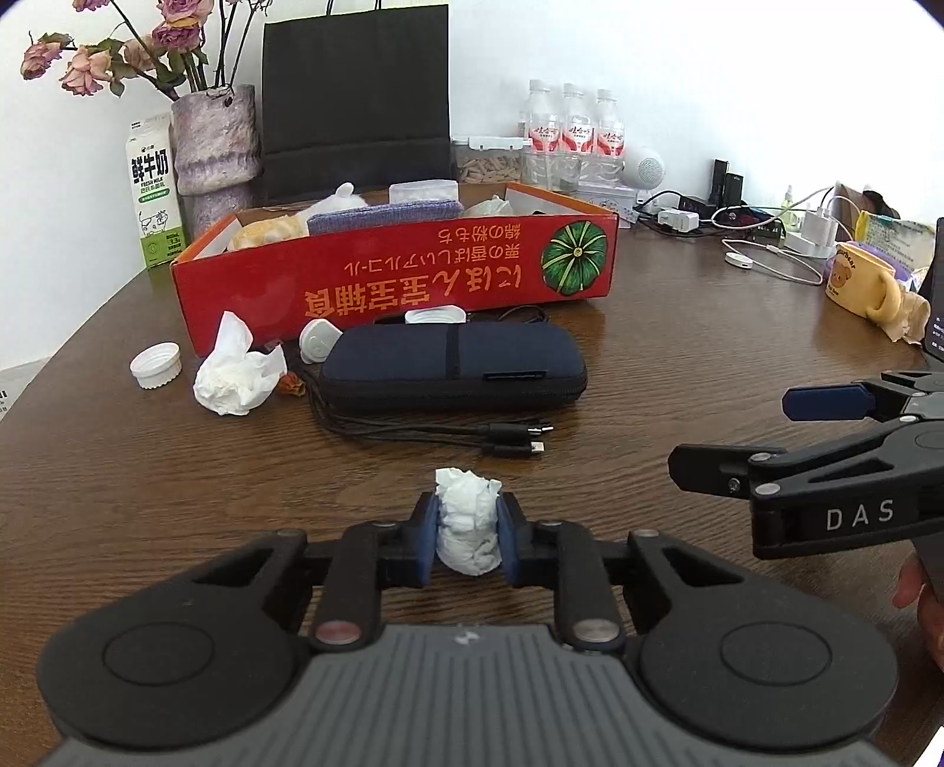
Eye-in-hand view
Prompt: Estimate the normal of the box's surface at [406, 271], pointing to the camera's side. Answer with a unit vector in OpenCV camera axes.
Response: [0.31, 0.54, -0.78]

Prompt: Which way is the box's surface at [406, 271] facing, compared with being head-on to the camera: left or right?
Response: right

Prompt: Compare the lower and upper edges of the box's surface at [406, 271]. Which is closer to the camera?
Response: upper

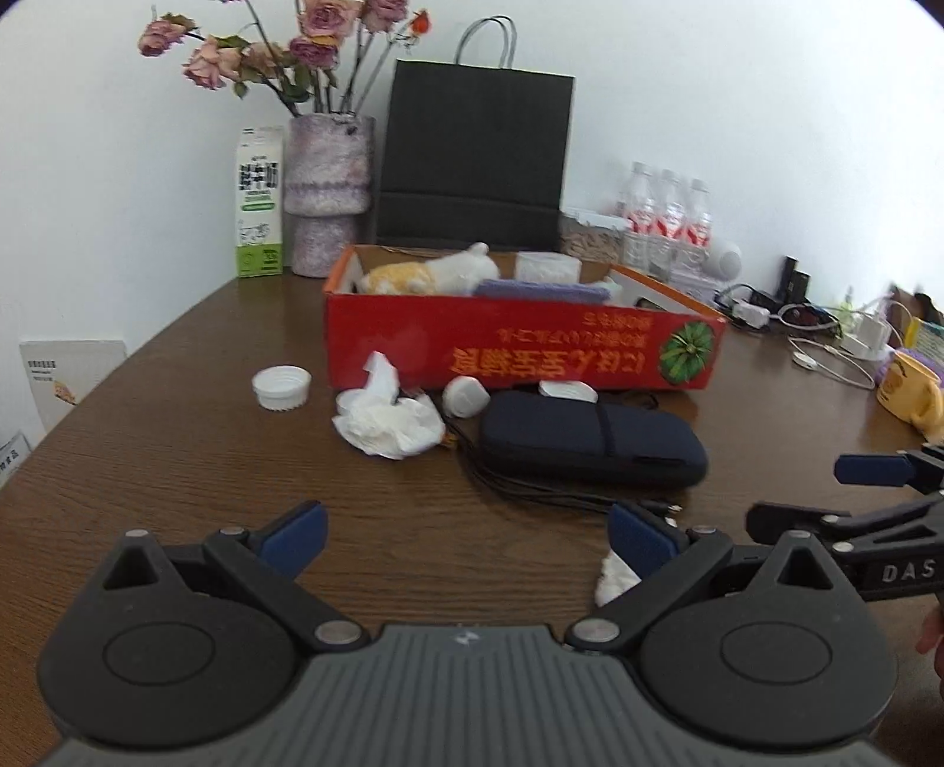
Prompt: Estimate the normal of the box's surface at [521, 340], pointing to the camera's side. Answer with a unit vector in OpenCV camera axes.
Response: [0.18, 0.47, -0.86]

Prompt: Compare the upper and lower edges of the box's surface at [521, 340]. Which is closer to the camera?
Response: upper

